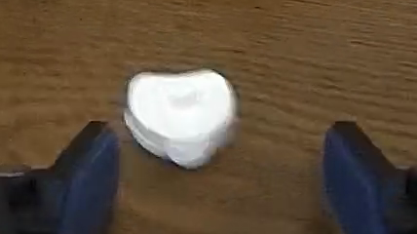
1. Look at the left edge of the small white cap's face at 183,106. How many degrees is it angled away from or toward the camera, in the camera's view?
Toward by 2 degrees
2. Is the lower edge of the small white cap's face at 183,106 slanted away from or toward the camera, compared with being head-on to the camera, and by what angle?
Toward by 42 degrees
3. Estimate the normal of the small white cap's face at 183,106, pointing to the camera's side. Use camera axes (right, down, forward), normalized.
[0.05, -0.65, -0.76]
